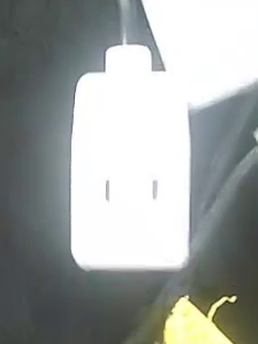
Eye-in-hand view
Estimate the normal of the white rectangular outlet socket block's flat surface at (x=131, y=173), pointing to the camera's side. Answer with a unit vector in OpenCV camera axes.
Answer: [0.14, -0.03, -0.99]
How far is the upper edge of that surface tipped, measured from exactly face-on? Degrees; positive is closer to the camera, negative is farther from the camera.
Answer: -1
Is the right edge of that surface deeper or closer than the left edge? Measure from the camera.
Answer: deeper
